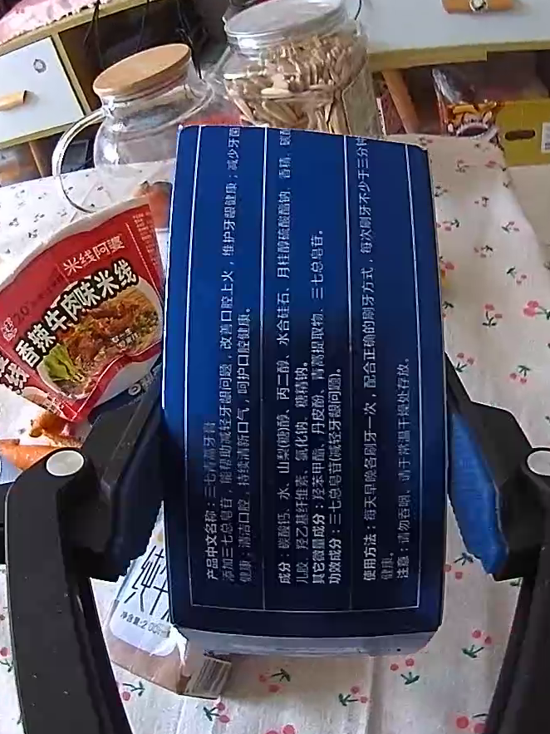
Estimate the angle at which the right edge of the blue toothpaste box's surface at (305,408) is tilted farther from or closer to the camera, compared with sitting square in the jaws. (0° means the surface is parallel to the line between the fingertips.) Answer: 2° farther
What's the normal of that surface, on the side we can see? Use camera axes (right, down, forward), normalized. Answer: [-0.03, -0.09, -1.00]
